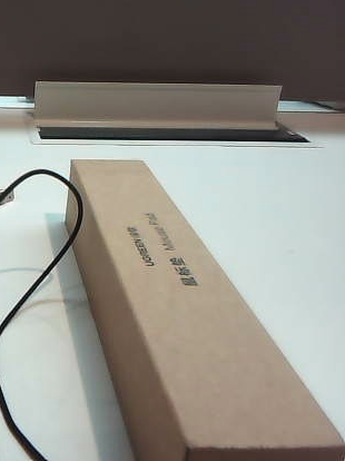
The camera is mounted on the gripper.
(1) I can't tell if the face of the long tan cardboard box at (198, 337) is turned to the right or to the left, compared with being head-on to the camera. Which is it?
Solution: to the right
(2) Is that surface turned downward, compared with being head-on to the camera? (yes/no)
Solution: no
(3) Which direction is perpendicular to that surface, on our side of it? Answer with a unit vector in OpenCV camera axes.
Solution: (0.17, -0.86, -0.48)
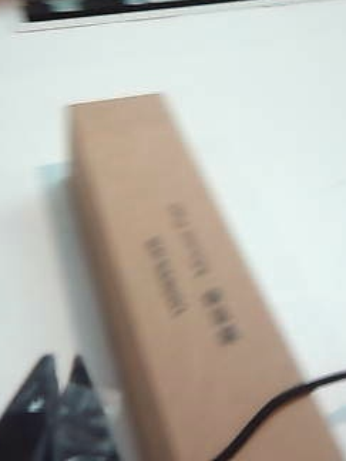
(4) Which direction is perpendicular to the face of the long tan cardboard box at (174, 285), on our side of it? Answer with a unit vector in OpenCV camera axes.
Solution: (0.08, -0.66, -0.75)
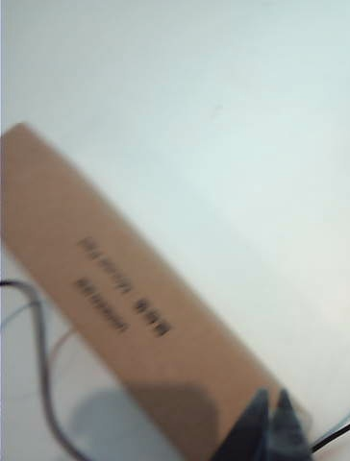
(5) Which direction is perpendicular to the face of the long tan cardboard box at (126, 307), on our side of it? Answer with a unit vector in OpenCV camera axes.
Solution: (-0.26, -0.26, -0.93)
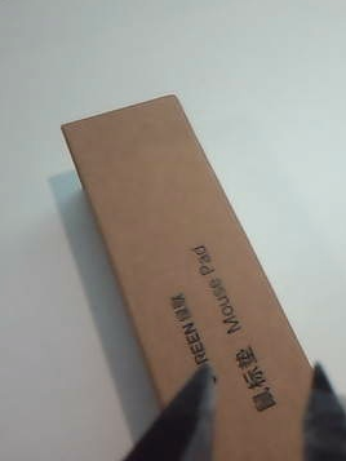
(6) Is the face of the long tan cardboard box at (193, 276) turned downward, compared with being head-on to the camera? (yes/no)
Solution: no
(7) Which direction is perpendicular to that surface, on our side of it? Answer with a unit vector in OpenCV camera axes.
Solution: (-0.08, -0.48, -0.88)
